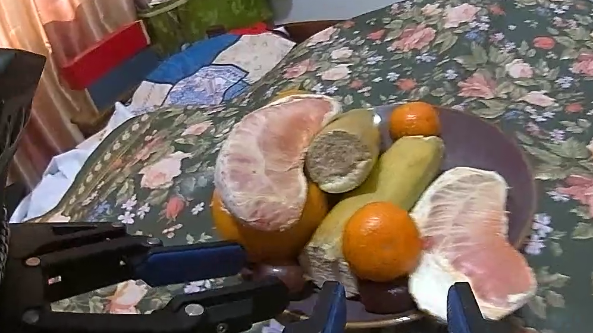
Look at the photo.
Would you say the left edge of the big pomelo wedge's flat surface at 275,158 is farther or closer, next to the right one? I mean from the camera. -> Closer.
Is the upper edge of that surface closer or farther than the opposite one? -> Farther.
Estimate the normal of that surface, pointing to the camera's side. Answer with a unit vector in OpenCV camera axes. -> x=0.32, y=-0.58, z=-0.75
